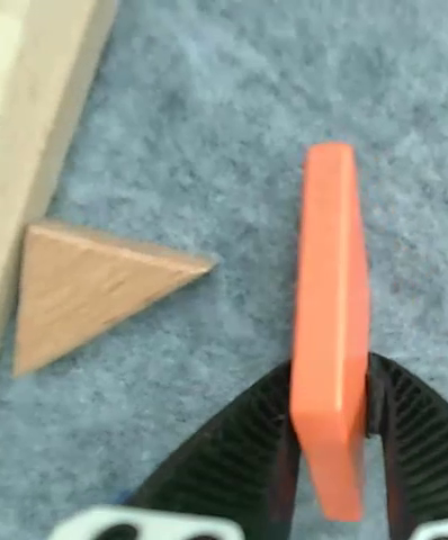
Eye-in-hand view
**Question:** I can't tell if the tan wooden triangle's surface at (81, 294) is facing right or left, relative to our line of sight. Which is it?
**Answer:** Left.

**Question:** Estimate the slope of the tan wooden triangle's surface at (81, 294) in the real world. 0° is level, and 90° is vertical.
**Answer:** 4°.

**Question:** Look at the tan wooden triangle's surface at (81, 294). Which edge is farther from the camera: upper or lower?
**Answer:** Lower.

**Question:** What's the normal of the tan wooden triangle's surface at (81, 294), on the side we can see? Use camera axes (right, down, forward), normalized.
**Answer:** x=-0.25, y=0.27, z=-0.93

